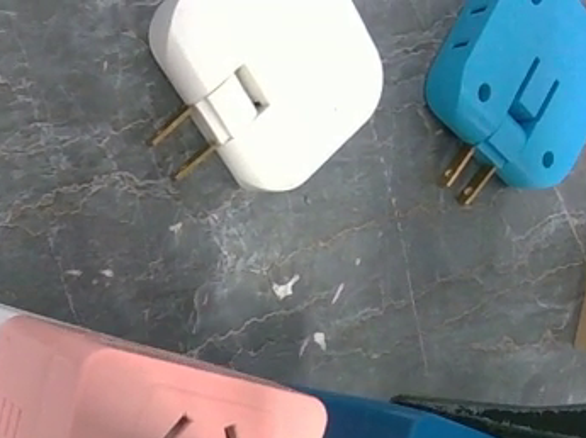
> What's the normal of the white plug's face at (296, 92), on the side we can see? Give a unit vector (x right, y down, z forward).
(0.55, 0.06, -0.84)
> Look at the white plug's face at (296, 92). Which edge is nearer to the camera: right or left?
left
